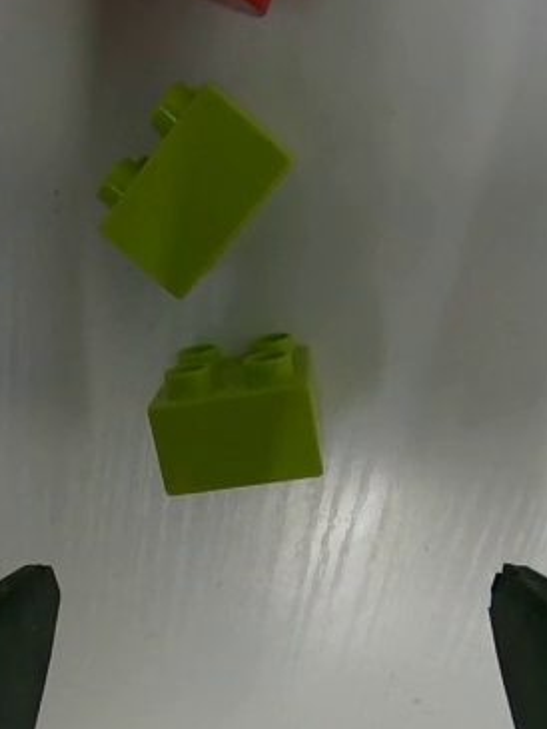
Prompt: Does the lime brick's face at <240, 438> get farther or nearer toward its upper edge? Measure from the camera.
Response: Nearer

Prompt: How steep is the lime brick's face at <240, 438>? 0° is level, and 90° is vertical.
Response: 1 deg

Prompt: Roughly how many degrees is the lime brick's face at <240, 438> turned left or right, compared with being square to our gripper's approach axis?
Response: 2 deg left

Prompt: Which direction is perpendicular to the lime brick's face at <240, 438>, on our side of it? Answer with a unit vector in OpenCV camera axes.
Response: (-0.04, 0.25, -0.97)

